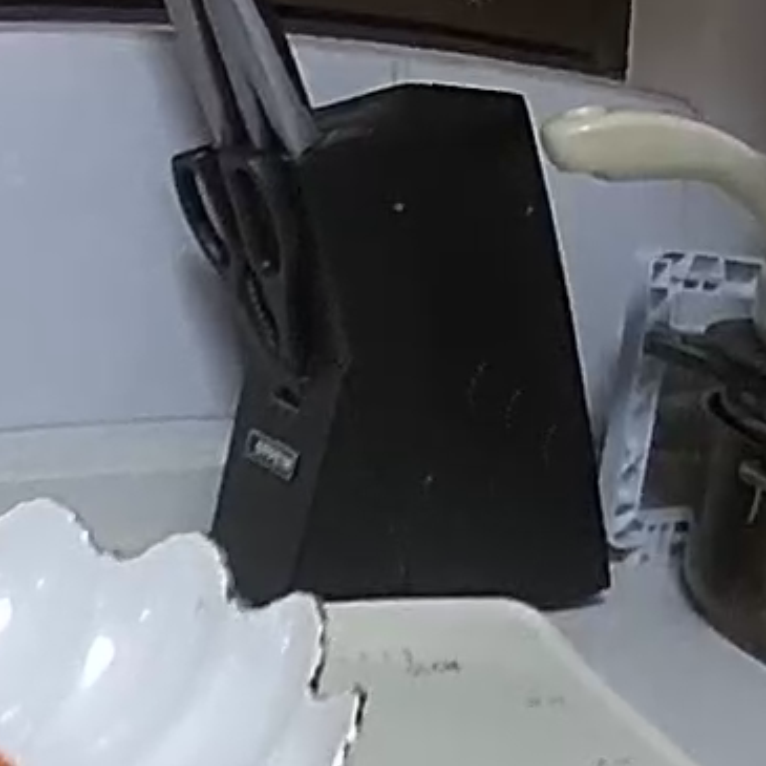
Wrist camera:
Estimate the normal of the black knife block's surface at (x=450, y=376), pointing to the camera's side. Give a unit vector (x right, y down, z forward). (0.47, 0.24, -0.85)
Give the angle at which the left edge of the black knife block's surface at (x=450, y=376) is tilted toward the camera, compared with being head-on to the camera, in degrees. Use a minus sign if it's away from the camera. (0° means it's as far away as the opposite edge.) 32
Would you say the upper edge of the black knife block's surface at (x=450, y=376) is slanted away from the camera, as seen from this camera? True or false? false
